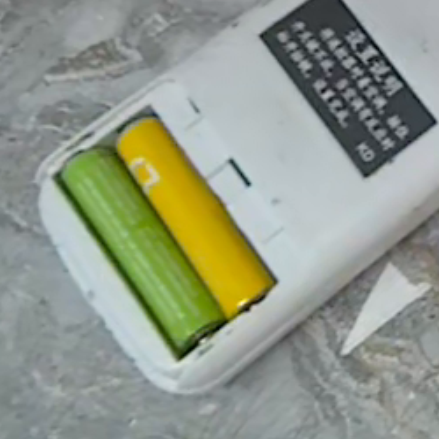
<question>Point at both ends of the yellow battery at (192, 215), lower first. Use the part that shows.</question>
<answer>(253, 302) and (130, 125)</answer>
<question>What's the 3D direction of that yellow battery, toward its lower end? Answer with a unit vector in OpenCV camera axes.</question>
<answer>x=0.51, y=0.75, z=-0.43</answer>
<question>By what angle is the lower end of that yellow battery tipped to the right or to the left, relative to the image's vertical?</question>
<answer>35 degrees to the right</answer>
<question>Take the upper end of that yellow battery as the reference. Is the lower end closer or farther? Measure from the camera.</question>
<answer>closer</answer>
